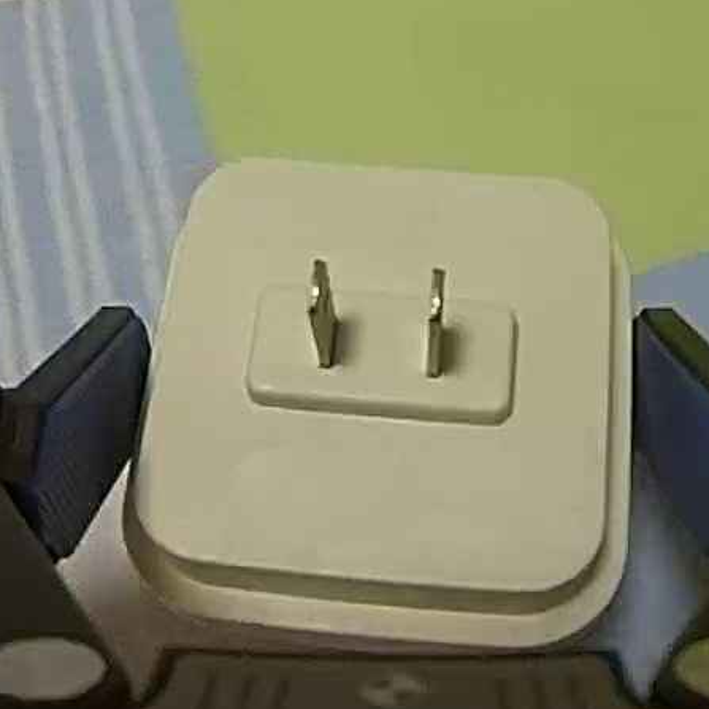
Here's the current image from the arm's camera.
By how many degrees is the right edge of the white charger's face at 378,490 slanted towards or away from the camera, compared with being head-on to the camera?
Towards the camera by 3 deg.
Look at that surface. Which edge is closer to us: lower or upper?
The lower edge.
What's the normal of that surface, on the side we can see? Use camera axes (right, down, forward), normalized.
(-0.06, -0.40, -0.91)
